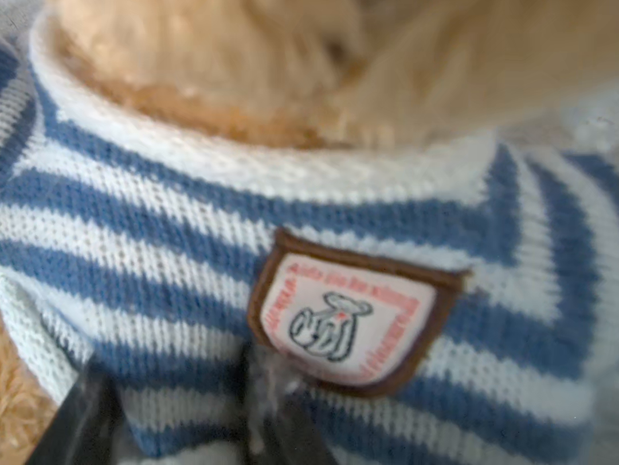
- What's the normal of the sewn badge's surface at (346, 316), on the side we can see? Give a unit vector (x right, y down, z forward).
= x=0.14, y=0.53, z=-0.83
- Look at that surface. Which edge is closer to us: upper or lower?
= the upper edge
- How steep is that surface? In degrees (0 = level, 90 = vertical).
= 41°
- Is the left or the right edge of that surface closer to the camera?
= the left edge
